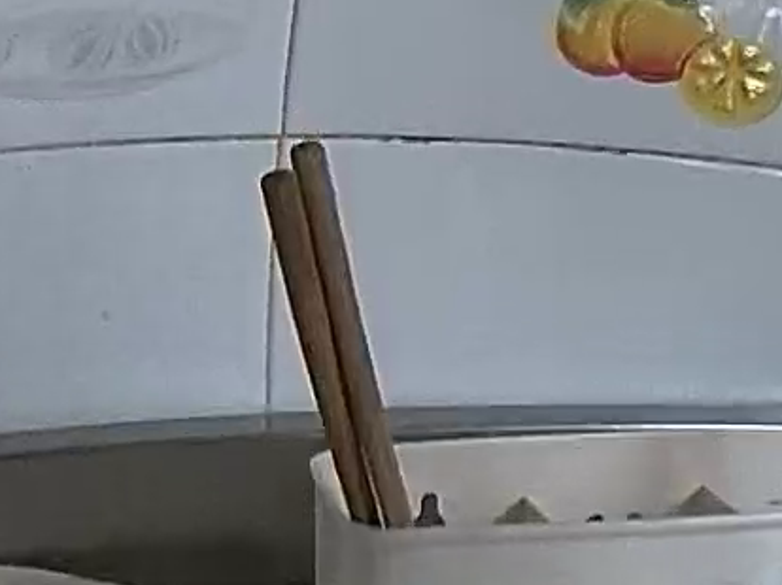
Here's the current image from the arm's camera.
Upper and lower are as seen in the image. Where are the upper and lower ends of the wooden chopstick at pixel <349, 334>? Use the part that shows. <308, 139> and <397, 529>
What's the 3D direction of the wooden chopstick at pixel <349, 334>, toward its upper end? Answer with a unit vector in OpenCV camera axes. [-0.18, -0.86, -0.48]
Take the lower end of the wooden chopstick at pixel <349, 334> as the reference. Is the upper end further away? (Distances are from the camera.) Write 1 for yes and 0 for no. 0
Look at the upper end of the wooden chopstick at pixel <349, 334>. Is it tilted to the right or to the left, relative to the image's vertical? Left
